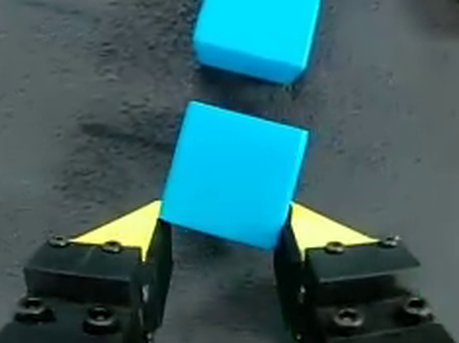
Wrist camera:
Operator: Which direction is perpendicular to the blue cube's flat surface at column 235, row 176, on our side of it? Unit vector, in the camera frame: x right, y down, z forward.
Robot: [-0.01, 0.01, -1.00]
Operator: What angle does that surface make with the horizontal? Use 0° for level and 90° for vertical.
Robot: 4°.
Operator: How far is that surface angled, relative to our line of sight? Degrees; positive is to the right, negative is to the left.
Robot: 0
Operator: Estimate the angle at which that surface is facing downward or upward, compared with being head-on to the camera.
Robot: 1° down.
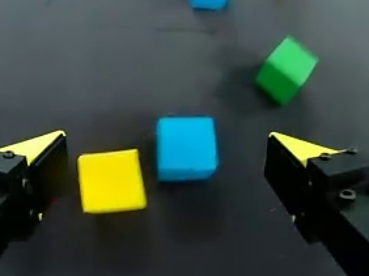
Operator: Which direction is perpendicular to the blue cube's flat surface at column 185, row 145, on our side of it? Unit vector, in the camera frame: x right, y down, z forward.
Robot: [0.11, -0.32, -0.94]
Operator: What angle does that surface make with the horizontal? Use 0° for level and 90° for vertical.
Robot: 1°.
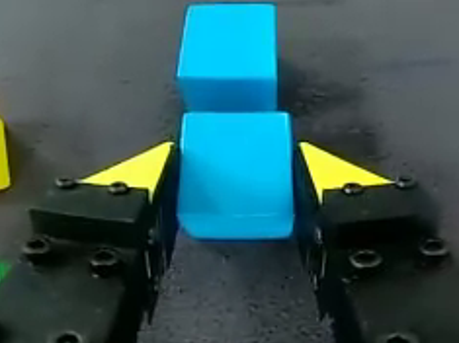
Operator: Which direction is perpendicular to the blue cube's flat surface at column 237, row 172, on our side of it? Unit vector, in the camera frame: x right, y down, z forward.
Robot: [-0.06, -0.35, -0.93]
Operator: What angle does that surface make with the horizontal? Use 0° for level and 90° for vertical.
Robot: 2°.
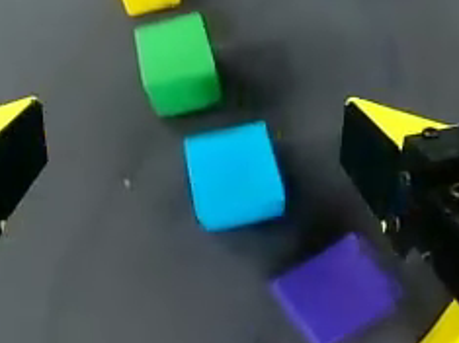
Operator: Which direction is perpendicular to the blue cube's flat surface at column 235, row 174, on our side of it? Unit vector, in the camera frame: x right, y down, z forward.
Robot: [-0.08, -0.27, -0.96]
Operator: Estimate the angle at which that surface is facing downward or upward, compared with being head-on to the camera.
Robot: 15° up.
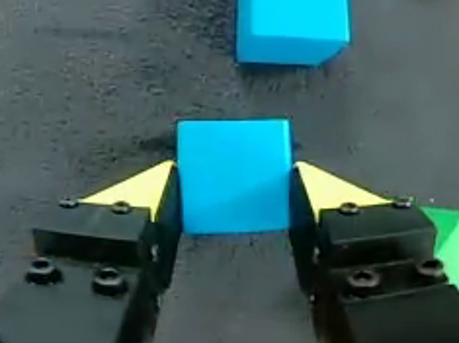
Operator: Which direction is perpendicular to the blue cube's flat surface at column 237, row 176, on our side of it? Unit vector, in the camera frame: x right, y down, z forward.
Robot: [0.05, 0.01, -1.00]
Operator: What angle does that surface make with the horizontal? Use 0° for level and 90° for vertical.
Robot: 4°.
